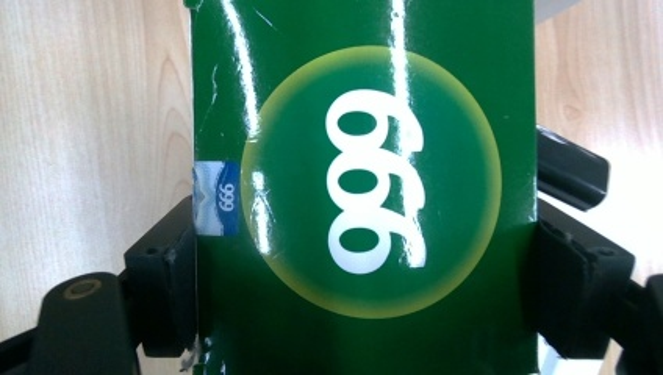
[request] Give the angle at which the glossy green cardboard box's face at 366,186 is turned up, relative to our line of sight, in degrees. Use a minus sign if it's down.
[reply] -2
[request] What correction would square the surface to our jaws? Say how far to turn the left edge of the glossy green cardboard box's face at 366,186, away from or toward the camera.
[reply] turn it away from the camera by 1°
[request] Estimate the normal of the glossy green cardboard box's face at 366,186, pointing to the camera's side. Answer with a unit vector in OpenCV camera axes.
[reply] [0.02, 0.04, -1.00]
